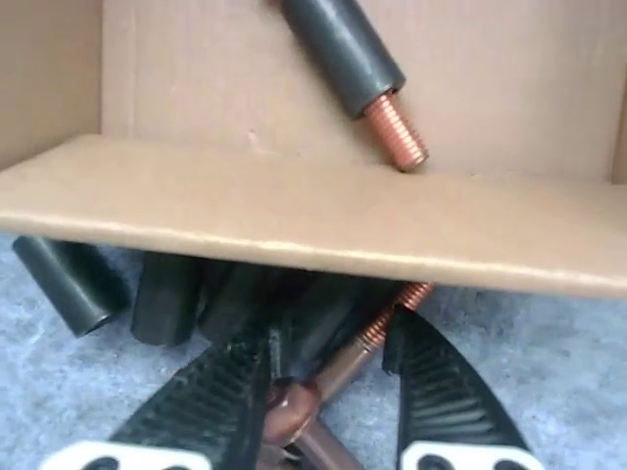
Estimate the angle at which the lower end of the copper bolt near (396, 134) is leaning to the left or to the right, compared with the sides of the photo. to the right by 34°
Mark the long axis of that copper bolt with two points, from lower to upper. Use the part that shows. (418, 167) and (373, 100)
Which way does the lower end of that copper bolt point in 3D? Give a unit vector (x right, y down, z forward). x=0.59, y=0.79, z=0.17
